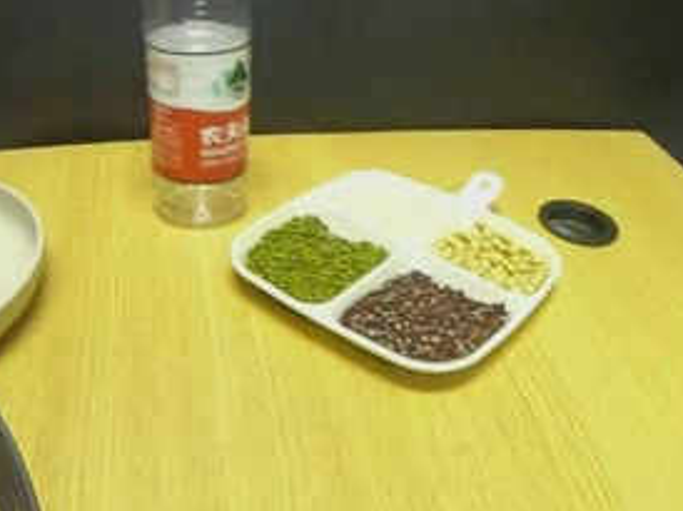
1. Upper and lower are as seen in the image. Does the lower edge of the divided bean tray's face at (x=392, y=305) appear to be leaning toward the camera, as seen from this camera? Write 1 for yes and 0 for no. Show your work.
Normal (right, down, forward): (0.04, -0.78, -0.62)
Result: 1
